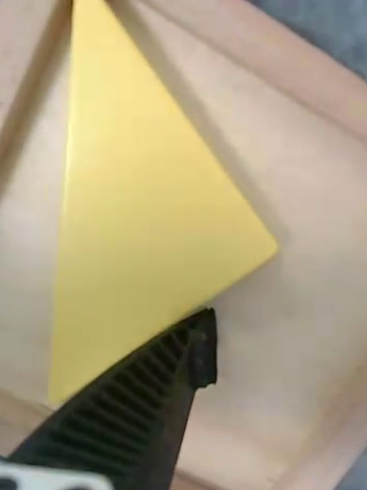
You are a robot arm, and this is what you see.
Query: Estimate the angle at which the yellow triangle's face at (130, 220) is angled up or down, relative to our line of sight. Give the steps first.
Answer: Normal (right, down, forward): [-0.08, 0.28, -0.96]
Result: Down by 14 deg.
